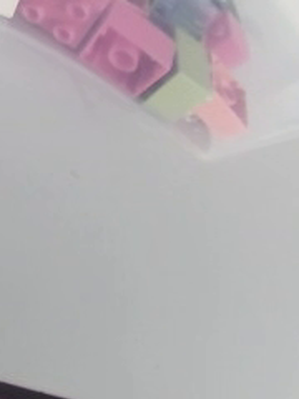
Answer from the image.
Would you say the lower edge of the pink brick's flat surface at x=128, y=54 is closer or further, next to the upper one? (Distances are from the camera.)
Further

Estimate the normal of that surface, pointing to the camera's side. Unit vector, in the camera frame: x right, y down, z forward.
[-0.27, 0.80, -0.53]

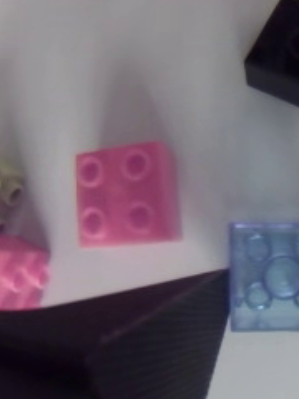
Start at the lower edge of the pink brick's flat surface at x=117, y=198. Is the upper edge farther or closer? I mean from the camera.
Farther

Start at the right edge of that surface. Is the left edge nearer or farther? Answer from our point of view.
Farther

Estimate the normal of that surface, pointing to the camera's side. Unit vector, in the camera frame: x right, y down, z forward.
[-0.27, -0.13, -0.95]

